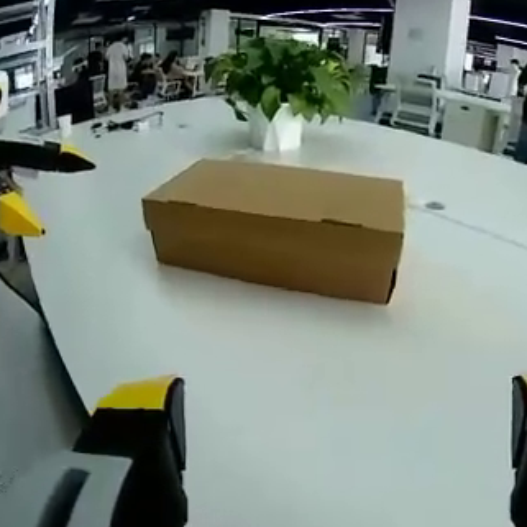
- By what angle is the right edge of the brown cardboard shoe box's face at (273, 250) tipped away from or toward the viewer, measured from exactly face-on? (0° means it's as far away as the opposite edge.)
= toward the viewer by 22 degrees
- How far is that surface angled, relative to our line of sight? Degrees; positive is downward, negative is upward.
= 35
